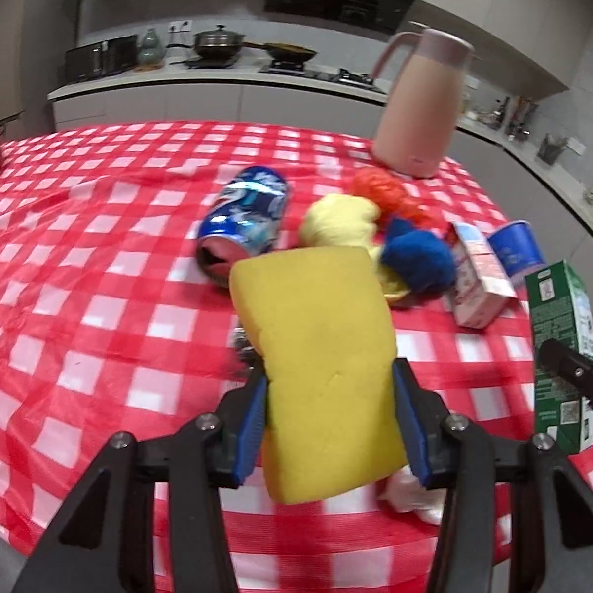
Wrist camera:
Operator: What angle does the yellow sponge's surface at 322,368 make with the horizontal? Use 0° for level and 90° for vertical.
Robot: 18 degrees
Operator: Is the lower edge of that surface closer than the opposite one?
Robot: Yes
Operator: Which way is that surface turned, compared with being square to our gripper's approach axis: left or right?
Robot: Right
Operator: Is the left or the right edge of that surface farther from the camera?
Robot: Right
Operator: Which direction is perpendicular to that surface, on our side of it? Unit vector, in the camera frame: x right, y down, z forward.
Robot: [0.17, -0.38, -0.91]
